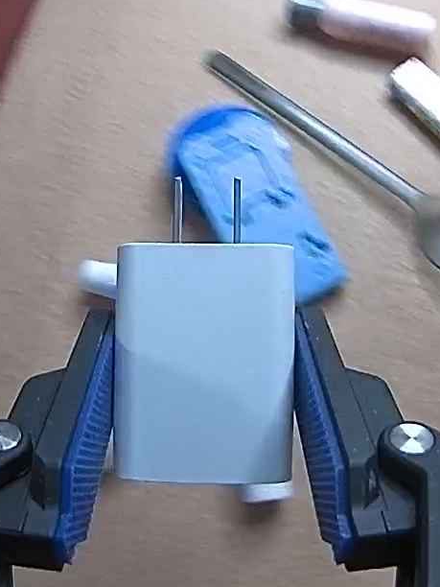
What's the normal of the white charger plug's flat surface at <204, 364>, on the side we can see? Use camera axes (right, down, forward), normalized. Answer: (-0.02, -0.05, -1.00)
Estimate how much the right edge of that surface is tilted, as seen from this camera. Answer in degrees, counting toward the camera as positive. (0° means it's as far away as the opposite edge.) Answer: 3
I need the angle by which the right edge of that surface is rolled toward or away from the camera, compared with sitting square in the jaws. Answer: 3 degrees toward
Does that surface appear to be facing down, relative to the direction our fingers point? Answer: no
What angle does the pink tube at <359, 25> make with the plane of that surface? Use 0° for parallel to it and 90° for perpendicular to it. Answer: 15 degrees
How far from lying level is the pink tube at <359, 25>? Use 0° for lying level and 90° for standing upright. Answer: 6 degrees
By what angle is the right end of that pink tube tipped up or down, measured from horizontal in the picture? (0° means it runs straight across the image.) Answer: 11 degrees down
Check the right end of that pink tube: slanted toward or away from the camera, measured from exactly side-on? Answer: toward
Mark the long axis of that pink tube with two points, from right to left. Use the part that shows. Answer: <434, 40> and <283, 11>
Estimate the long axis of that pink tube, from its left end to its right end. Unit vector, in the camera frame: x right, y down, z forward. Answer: (0.91, 0.31, -0.29)
